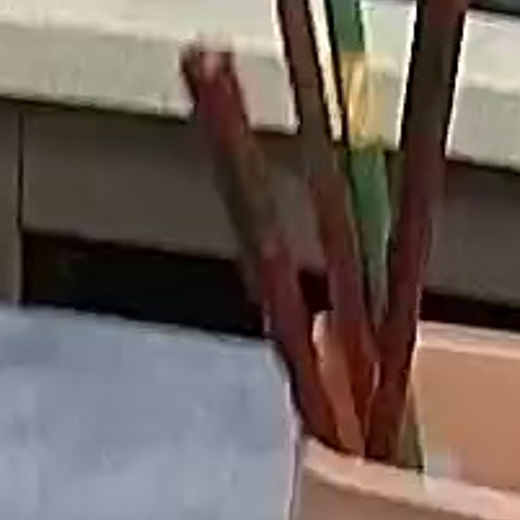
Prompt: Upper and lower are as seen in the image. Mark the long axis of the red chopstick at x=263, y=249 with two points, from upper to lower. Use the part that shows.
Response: x=198, y=45 and x=330, y=454

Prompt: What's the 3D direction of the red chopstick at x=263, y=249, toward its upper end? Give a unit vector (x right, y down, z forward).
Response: x=-0.23, y=-0.70, z=-0.68

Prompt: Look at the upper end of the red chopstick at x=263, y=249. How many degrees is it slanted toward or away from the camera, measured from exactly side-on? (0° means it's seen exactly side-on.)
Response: toward the camera by 43 degrees

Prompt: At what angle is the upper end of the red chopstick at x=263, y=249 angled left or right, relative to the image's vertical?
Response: left by 18 degrees

